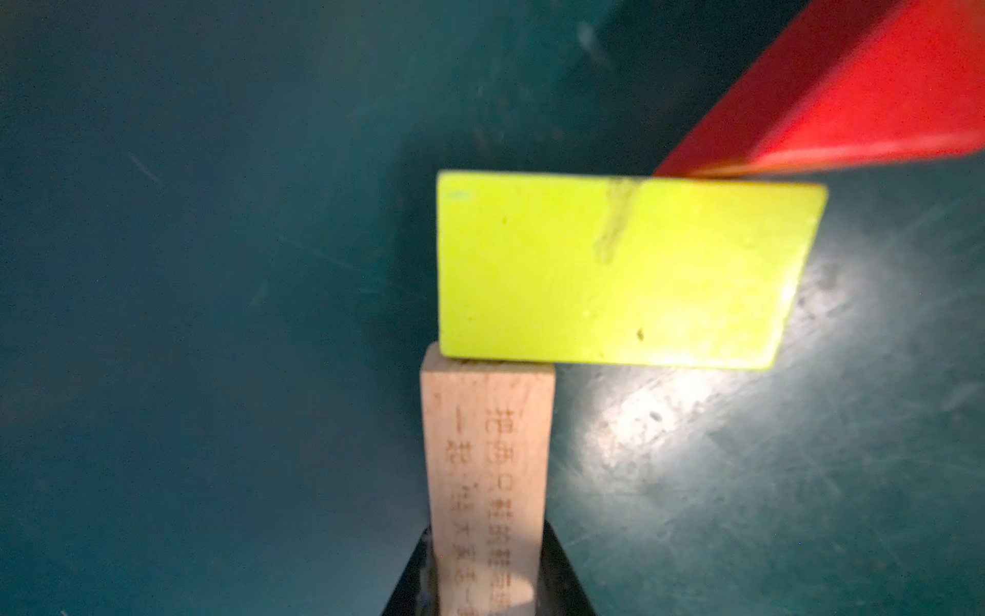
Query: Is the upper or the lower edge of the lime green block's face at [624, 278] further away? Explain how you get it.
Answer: Normal (right, down, forward): (-0.05, 0.28, -0.96)
Result: lower
